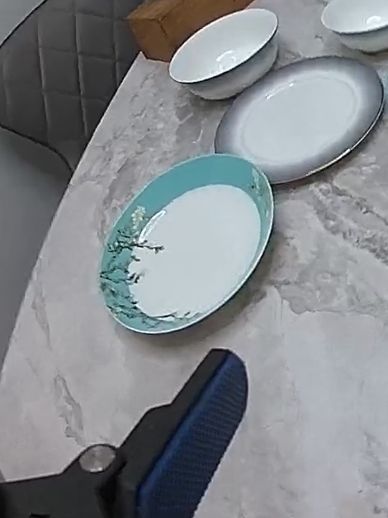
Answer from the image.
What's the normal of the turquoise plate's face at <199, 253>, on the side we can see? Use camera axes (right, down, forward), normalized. [-0.51, -0.51, -0.69]
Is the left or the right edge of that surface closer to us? the right edge
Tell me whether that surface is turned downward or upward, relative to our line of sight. upward
